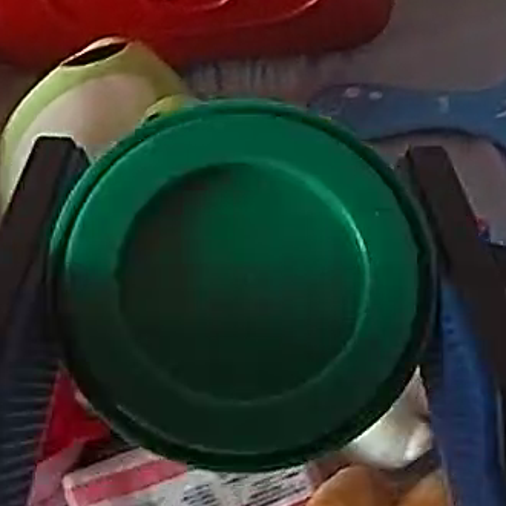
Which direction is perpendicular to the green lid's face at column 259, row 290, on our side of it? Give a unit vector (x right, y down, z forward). (-0.04, 0.08, -1.00)
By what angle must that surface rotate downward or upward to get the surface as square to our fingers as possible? Turn it down by 30 degrees
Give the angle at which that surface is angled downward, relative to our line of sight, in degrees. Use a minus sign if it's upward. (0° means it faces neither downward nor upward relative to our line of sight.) 7
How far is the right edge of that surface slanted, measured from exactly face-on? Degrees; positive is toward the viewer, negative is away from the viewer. 2
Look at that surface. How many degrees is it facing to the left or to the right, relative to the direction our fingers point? Left by 5 degrees
